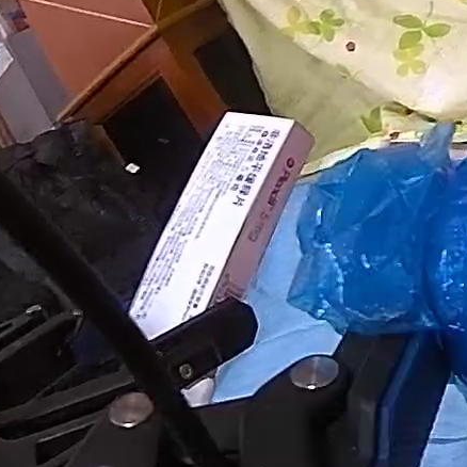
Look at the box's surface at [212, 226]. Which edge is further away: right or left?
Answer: Left.
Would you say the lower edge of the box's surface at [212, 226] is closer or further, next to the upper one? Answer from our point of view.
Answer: Closer.
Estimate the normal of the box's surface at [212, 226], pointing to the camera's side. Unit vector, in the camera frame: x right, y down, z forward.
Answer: x=-0.59, y=-0.43, z=-0.69
